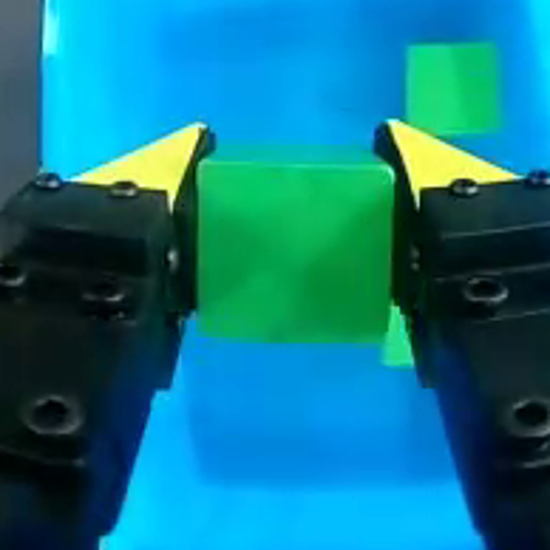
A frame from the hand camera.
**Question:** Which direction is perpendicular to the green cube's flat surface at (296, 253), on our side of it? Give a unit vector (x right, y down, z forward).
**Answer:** [-0.12, 0.36, -0.93]

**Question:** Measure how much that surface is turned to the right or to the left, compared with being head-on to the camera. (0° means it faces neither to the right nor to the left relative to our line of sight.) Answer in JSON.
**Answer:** {"direction": "left", "degrees": 5}

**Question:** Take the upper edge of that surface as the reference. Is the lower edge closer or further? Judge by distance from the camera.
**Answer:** further

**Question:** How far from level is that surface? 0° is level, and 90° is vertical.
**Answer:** 13°

